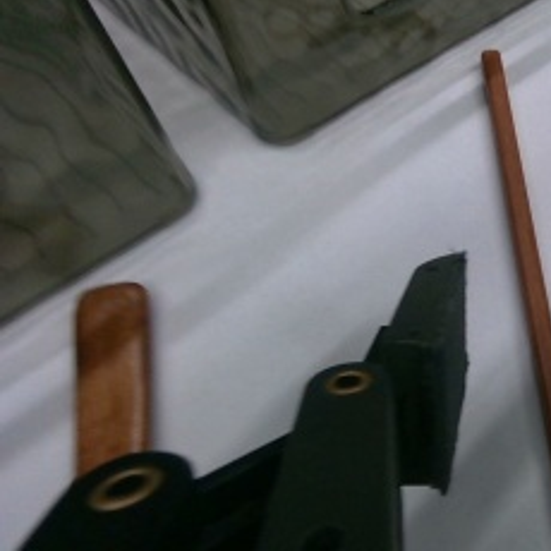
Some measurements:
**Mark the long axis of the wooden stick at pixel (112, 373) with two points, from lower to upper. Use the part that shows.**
(115, 467) and (110, 284)

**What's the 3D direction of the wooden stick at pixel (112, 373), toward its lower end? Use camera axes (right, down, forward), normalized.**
[0.15, 0.85, -0.51]

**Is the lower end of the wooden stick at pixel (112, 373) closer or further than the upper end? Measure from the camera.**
Closer

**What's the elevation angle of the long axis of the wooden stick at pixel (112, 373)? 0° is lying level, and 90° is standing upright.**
1 degree

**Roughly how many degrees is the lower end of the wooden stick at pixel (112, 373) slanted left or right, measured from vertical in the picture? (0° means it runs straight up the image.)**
1 degree right

